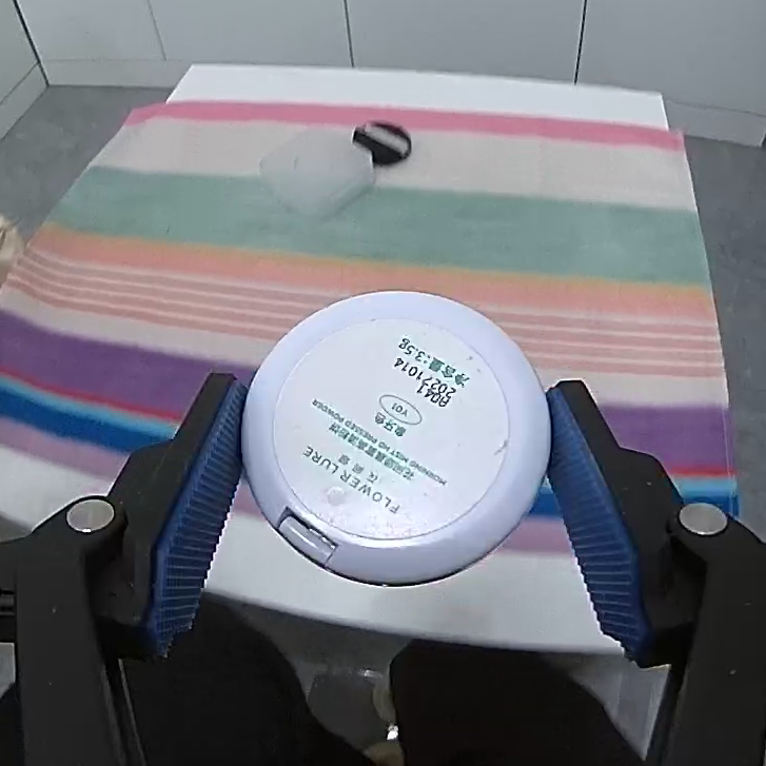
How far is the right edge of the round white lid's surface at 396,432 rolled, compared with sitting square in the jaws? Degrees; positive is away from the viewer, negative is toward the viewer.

-2

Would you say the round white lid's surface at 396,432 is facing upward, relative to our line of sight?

Yes

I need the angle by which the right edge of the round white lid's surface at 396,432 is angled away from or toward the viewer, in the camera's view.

1° toward

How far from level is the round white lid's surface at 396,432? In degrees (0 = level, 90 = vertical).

7°

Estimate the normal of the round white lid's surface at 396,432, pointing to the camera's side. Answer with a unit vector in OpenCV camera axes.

[-0.04, -0.38, -0.92]

